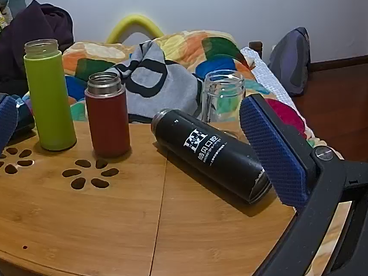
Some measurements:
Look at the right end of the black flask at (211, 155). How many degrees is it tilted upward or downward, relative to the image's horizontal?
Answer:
down by 32 degrees
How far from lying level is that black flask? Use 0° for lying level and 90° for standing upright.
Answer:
1 degree
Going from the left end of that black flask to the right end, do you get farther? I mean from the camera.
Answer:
nope
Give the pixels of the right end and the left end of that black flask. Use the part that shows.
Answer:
(269, 190) and (154, 117)
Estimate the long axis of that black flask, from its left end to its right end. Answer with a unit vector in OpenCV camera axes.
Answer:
(0.64, 0.44, -0.63)
